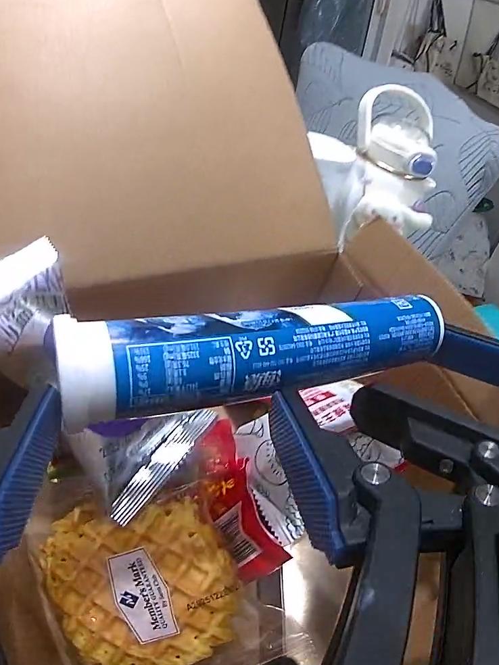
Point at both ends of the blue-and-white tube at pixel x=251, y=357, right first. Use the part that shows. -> x=443, y=322 and x=55, y=379
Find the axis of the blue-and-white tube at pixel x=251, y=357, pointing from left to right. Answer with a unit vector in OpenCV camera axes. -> [0.88, -0.10, 0.47]
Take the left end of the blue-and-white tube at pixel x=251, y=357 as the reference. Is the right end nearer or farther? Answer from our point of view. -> farther
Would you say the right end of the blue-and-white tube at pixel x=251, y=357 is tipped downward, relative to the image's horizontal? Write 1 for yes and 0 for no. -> 0
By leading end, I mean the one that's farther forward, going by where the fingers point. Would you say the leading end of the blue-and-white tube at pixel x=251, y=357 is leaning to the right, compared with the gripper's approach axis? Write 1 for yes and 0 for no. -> 1
